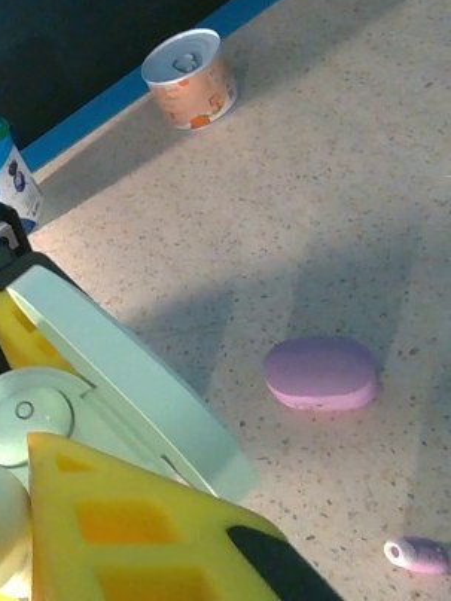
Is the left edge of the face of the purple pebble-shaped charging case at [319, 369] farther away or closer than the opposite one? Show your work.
Normal (right, down, forward): x=-0.29, y=-0.52, z=-0.80
Result: farther away
